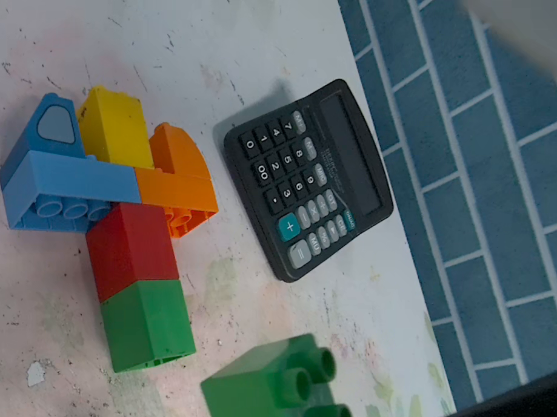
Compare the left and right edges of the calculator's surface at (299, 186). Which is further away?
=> The right edge
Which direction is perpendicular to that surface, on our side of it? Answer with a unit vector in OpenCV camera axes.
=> [0.74, -0.37, -0.56]
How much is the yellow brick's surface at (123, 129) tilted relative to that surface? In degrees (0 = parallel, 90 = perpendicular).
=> 8°
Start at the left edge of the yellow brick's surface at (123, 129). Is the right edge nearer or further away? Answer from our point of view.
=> Further away
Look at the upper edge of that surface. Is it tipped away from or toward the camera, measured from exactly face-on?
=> Away from the camera
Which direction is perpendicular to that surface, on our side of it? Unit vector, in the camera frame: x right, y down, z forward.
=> [0.81, -0.39, -0.44]
